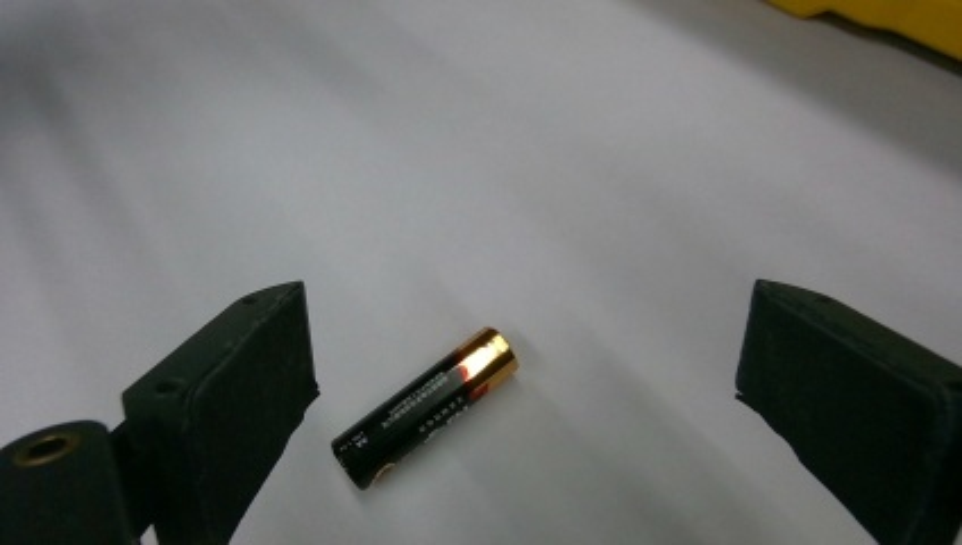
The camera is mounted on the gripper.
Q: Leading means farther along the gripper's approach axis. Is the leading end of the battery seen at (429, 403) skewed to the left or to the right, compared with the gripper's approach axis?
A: right
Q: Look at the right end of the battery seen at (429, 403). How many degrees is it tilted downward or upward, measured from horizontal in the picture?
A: up by 38°
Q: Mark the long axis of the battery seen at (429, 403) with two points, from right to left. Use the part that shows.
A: (508, 343) and (344, 468)
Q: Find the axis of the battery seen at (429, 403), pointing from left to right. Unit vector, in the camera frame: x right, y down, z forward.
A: x=0.78, y=-0.55, z=0.30
